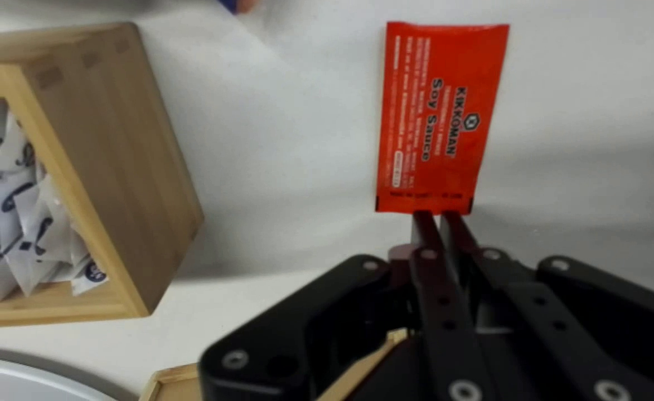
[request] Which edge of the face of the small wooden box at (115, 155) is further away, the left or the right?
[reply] the right edge
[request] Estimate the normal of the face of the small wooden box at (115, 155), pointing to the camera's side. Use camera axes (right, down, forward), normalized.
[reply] (0.99, -0.06, -0.13)
